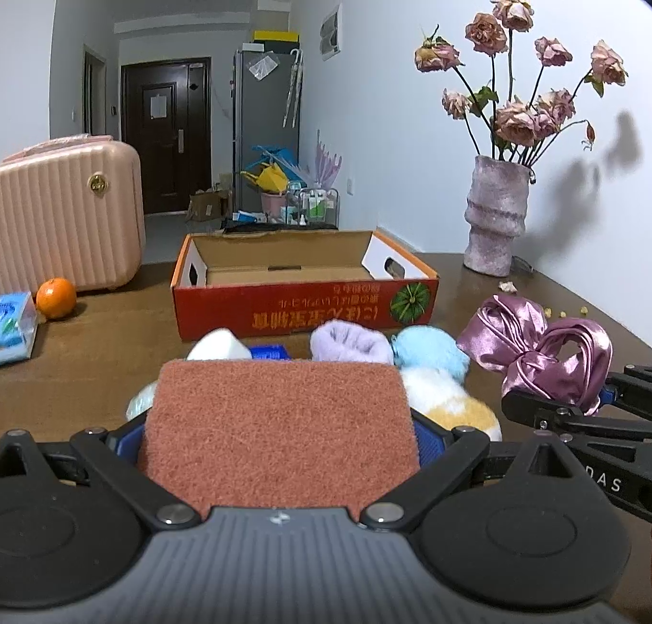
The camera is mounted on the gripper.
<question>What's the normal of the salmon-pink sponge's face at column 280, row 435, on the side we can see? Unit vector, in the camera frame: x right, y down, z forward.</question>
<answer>(0.11, -0.73, -0.67)</answer>
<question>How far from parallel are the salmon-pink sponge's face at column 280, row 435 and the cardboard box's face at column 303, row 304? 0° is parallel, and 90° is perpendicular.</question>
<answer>78°</answer>
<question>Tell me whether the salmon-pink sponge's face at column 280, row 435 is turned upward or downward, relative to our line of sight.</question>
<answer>up</answer>
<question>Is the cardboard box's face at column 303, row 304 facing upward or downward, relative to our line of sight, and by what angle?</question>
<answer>30° down</answer>
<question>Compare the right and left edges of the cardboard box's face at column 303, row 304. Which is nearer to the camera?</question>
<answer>left</answer>
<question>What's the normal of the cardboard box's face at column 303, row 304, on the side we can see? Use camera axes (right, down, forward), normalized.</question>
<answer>(0.26, 0.50, -0.82)</answer>
